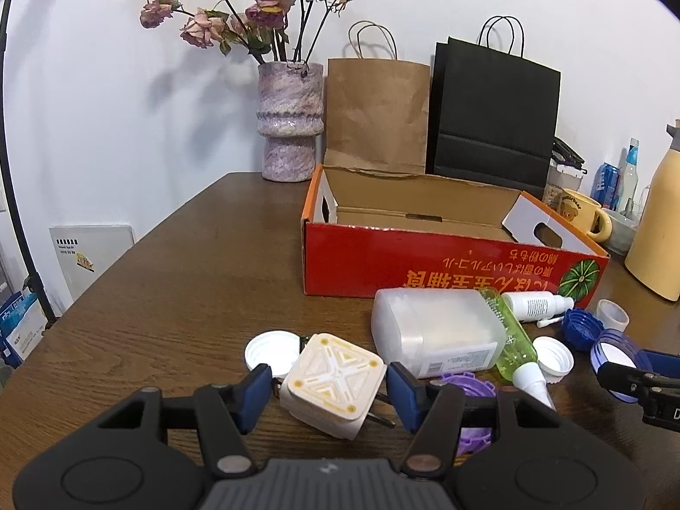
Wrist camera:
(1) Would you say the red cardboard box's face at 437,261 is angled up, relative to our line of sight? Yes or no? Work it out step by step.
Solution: Normal (right, down, forward): [0.00, 0.50, -0.86]
Result: no
